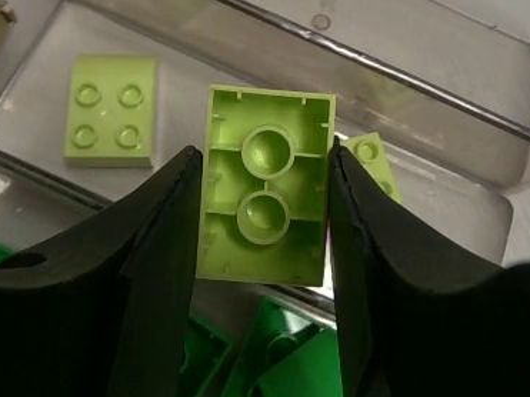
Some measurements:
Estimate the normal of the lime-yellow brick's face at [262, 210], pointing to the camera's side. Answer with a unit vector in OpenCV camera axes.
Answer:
(-0.02, 0.00, -1.00)
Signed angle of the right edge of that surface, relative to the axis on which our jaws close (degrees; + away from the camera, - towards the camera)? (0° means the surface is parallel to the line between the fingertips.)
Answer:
1
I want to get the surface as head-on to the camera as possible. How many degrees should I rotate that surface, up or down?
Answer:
turn it up by 1°
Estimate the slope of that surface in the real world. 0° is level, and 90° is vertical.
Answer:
11°
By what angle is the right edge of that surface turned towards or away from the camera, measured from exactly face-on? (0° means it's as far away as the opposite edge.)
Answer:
towards the camera by 1°
